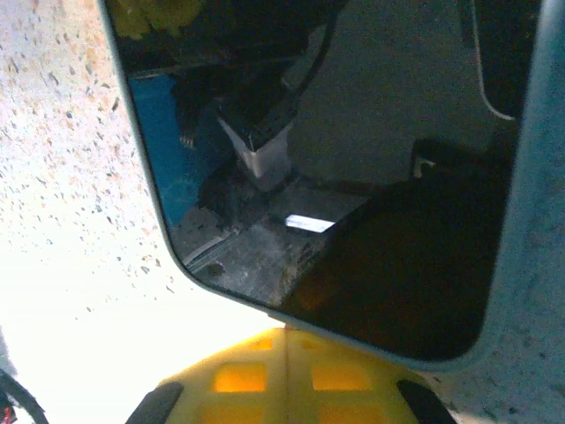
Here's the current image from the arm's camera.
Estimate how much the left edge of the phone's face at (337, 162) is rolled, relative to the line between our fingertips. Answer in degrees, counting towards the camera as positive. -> -32
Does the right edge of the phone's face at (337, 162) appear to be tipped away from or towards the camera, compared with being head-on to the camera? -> towards the camera
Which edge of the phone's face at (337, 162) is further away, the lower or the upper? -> the lower edge
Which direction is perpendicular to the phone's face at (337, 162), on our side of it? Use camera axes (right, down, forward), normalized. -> x=-0.54, y=0.31, z=-0.79
